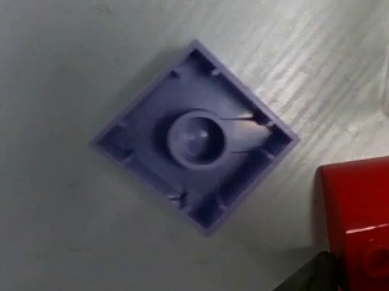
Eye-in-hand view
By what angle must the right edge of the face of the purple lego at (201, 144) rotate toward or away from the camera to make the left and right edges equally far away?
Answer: Turn it 2° toward the camera.
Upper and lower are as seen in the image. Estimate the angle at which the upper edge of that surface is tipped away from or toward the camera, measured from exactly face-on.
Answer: 4° toward.
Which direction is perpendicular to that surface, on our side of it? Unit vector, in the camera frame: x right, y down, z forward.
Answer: x=0.02, y=0.08, z=-1.00
